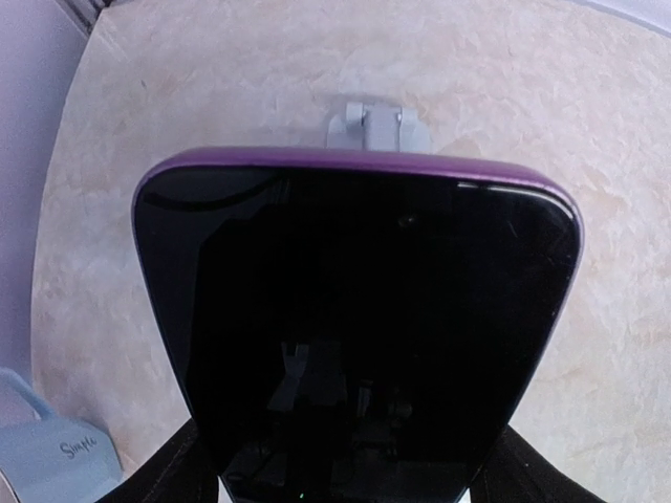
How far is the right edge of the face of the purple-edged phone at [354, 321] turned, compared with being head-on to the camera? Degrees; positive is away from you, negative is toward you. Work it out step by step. Normal (right, down, forward): (-0.09, 0.41, -0.91)
Result: -3
